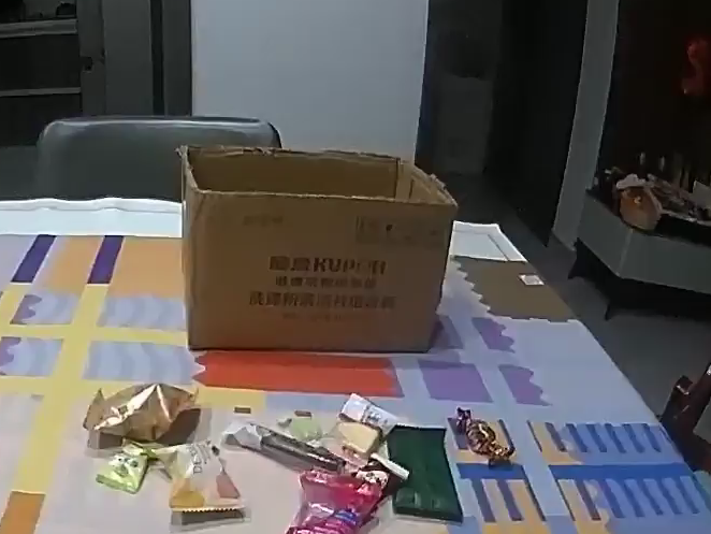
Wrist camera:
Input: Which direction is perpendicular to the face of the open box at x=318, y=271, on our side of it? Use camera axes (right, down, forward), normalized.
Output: [0.24, 0.44, -0.86]
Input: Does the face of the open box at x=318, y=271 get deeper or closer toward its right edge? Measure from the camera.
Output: deeper
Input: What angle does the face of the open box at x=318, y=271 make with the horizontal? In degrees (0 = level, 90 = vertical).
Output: 89°
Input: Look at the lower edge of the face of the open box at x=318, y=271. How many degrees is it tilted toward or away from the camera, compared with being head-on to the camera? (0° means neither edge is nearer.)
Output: away by 27°
